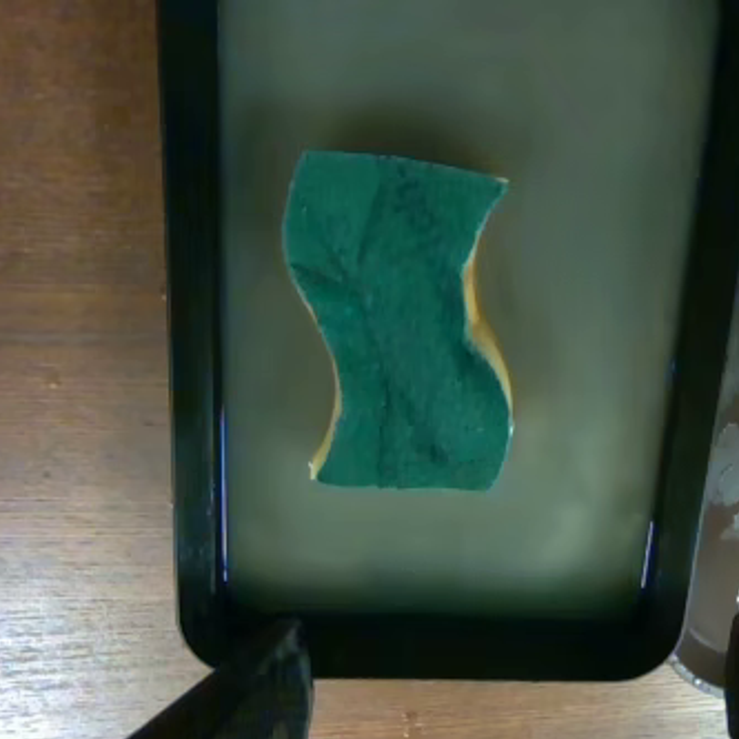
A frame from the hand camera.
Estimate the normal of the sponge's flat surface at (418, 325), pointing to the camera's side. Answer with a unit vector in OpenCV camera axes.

x=-0.11, y=0.22, z=-0.97

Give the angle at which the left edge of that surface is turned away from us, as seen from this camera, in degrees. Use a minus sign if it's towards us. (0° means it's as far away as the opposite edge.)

3

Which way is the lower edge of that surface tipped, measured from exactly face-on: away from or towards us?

Away from us

